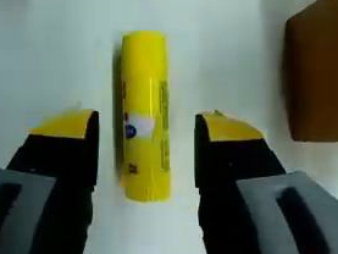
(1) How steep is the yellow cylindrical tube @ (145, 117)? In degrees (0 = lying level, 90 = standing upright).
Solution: 2°.
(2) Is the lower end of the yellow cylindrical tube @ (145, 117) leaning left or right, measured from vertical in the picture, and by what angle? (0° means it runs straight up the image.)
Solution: Right by 1°.
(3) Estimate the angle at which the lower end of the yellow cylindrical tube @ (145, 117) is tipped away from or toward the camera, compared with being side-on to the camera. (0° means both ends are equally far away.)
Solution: Away by 5°.
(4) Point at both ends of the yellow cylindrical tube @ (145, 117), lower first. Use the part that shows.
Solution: (147, 201) and (144, 32)
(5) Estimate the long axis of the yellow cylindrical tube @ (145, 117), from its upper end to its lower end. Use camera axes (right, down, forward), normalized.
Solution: (0.03, 0.99, 0.12)
